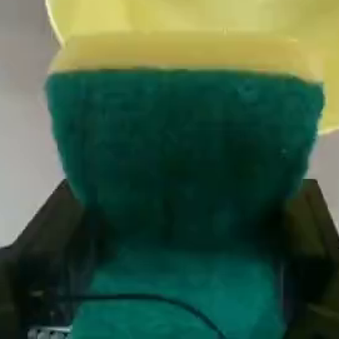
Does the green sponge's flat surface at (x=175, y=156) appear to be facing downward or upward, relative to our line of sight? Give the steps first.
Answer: Normal (right, down, forward): x=-0.06, y=0.55, z=-0.83
Result: Down
